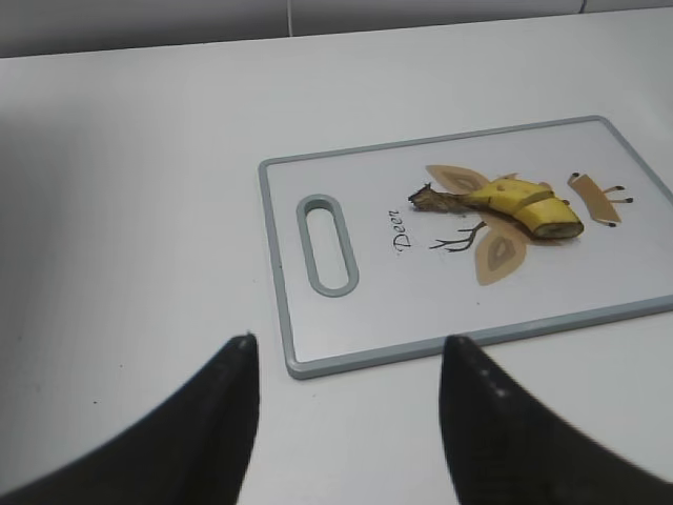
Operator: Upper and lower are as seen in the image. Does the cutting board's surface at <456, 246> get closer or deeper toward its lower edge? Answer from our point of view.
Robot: Closer.
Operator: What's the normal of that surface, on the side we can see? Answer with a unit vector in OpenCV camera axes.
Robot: [0.00, -0.62, -0.79]
